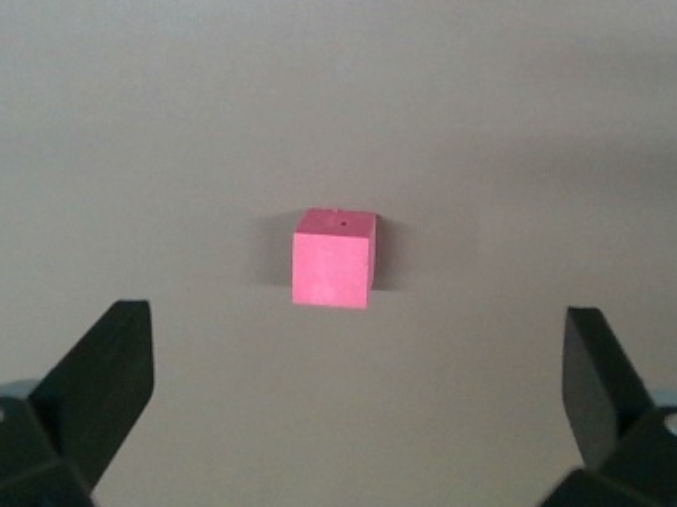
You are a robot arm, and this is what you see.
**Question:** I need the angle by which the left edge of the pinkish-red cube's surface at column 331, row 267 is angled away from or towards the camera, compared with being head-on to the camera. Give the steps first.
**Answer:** Normal (right, down, forward): [-0.13, 0.36, -0.92]
Result: Away by 9 degrees.

